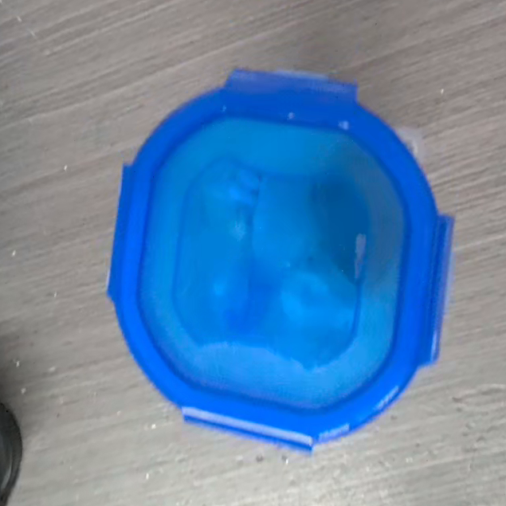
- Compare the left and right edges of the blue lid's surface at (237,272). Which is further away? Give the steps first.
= Normal (right, down, forward): x=-0.15, y=0.12, z=-0.98
Result: Left
